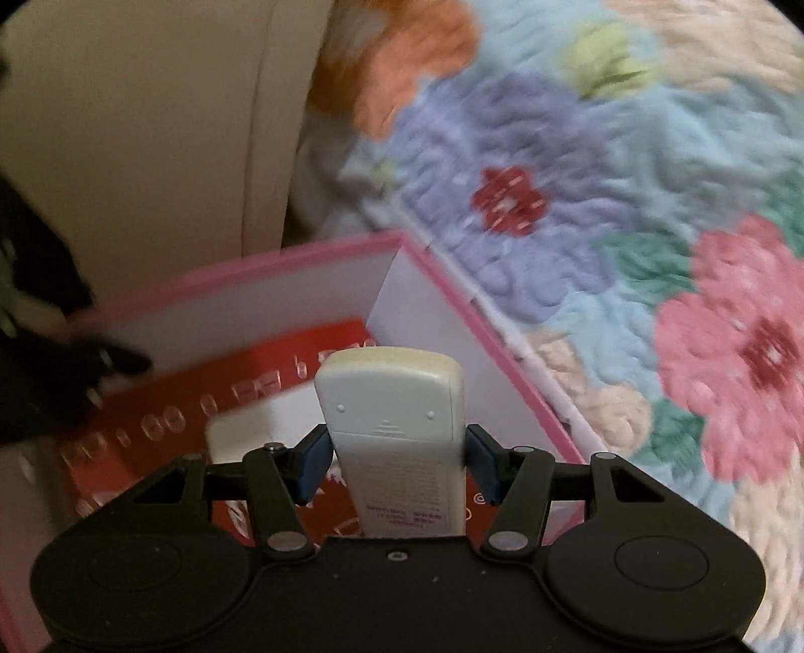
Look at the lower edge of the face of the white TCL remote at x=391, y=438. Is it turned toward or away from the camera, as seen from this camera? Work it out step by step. Normal (right, down, forward): (-0.16, 0.25, -0.96)
Result: away
